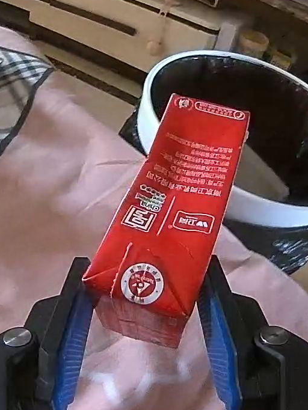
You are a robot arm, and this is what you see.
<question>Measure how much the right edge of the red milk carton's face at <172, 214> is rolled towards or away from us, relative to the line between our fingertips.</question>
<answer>0 deg</answer>
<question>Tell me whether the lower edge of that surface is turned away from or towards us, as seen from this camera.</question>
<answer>towards</answer>
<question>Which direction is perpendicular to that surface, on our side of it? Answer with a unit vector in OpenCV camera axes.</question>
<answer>x=0.03, y=-0.53, z=-0.85</answer>
